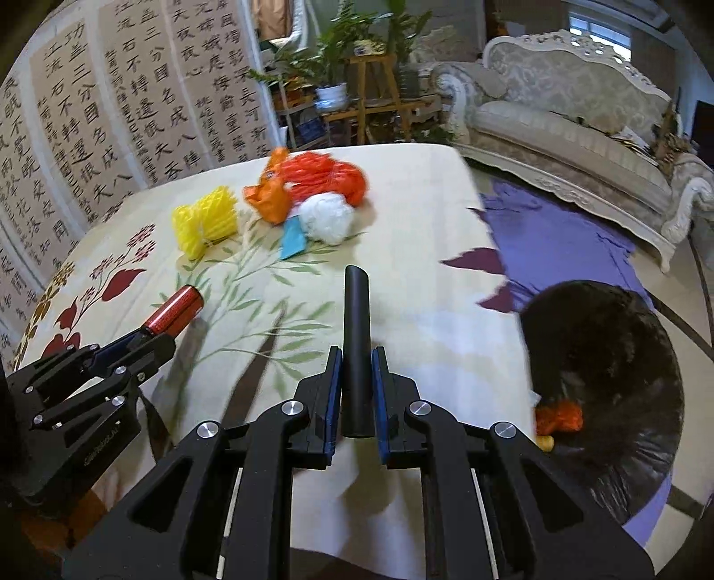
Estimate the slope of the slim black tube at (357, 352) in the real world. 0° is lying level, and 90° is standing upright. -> 5°
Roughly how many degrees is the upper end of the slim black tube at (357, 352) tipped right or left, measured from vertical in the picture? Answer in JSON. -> {"direction": "none", "degrees": 0}
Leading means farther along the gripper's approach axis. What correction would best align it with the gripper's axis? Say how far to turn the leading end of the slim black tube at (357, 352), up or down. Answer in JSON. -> {"turn": "down", "degrees": 39}
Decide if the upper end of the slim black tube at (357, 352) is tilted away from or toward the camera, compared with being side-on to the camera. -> away
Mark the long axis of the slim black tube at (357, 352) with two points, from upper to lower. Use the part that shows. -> (356, 265) and (357, 438)
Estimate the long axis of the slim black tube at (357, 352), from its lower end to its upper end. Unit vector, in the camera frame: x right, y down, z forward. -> x=0.00, y=-0.81, z=0.59
